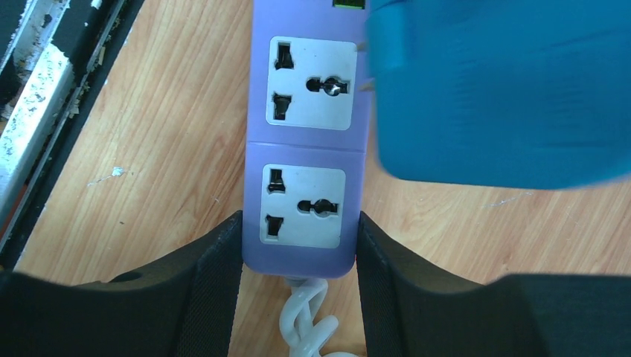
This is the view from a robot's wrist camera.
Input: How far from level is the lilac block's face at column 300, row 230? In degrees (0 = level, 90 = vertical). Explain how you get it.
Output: Normal (right, down, forward): (0.01, 0.15, -0.99)
Up: (0.30, 0.16, -0.94)
Result: 17°.
